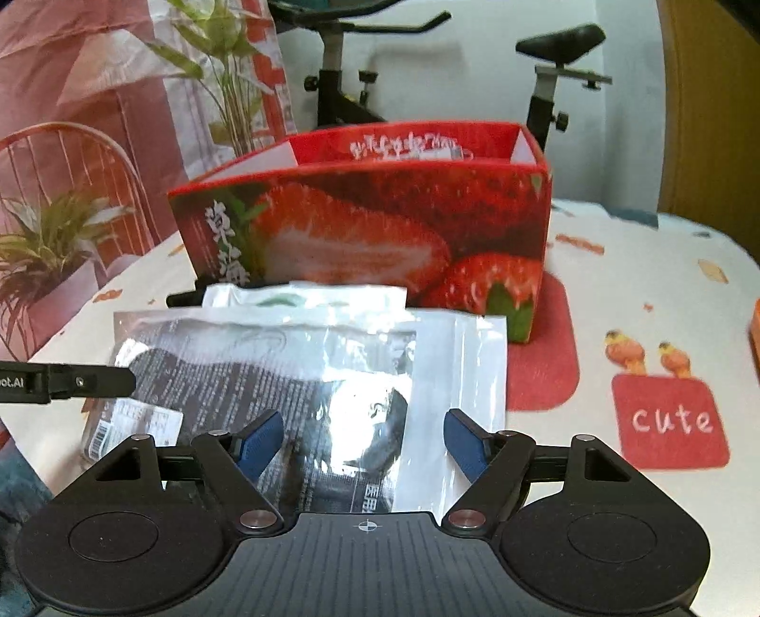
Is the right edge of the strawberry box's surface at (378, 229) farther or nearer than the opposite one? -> Nearer
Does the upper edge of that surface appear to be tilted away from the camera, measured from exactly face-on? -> No
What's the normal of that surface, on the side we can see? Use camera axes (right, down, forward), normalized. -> x=-0.32, y=0.58, z=-0.75
